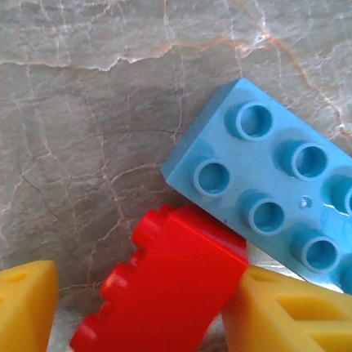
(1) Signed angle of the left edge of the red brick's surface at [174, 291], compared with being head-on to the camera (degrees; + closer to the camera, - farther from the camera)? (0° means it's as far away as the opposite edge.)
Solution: 2
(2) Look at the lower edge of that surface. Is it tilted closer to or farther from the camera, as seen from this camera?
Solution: Farther.
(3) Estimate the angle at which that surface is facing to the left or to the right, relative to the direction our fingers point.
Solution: Left by 4 deg.
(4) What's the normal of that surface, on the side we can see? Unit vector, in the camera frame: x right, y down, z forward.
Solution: (0.05, 0.18, -0.98)
